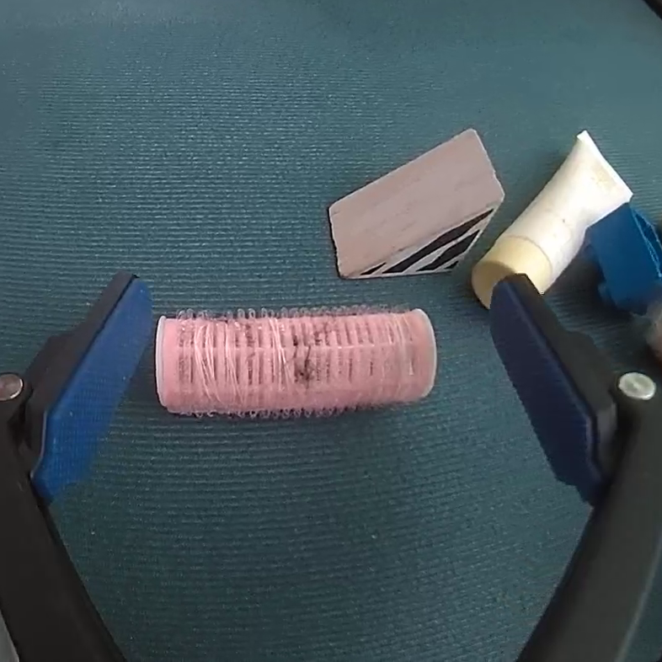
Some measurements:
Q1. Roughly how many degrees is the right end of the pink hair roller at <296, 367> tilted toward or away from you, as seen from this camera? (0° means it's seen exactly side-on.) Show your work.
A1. Ends: right <436, 353>; left <154, 370>
Axis, left to right (right, down, forward): [0.99, -0.07, 0.15]
Result: Away by 5°

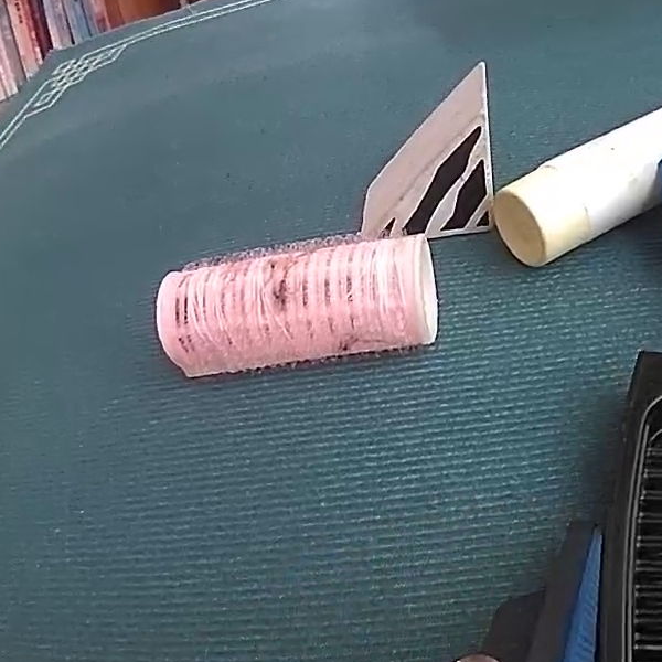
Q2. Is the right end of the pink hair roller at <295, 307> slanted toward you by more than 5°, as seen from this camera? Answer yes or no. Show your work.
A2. Ends: right <435, 287>; left <157, 330>
Axis, left to right (right, down, forward): [0.95, -0.12, -0.27]
Result: Yes

